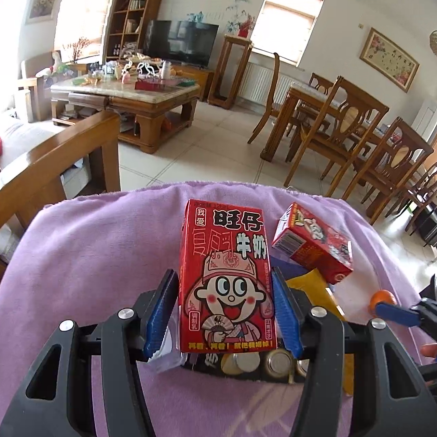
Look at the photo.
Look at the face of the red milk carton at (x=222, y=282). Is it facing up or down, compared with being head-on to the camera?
Up.
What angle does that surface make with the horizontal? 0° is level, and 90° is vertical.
10°.
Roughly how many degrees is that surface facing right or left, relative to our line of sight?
Right by 10°.
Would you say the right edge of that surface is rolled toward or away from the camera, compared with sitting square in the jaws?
Away.
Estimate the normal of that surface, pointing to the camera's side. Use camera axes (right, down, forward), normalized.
(0.15, -0.52, -0.84)
